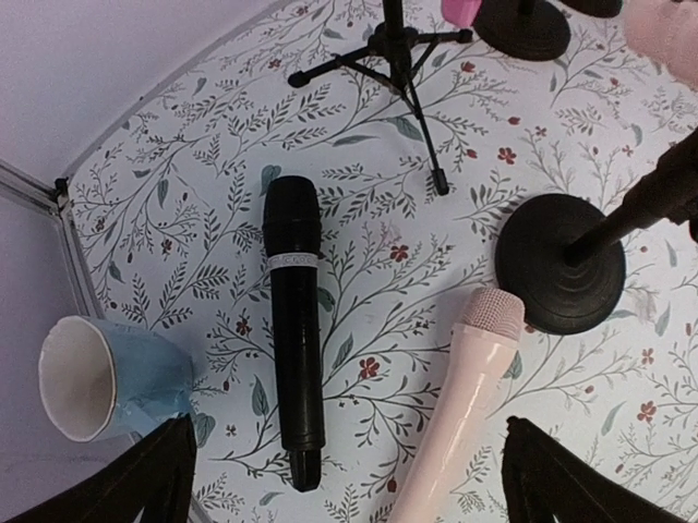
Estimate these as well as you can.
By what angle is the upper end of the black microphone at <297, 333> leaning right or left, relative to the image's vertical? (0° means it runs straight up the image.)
3 degrees left
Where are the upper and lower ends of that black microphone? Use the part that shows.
<290, 175> and <309, 490>
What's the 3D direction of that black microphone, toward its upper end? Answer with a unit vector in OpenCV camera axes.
(-0.07, -0.99, 0.16)
